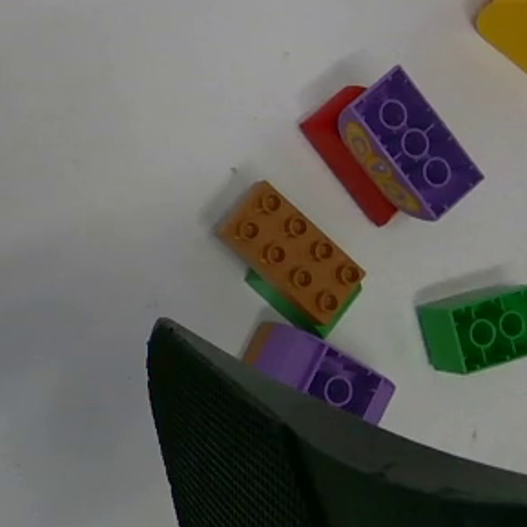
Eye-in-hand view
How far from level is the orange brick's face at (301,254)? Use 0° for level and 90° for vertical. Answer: 0°.
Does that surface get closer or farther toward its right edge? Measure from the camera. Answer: Farther.
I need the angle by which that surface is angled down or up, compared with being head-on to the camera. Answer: 2° up.
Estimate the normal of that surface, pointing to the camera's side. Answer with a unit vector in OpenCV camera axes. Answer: (0.48, -0.02, -0.88)
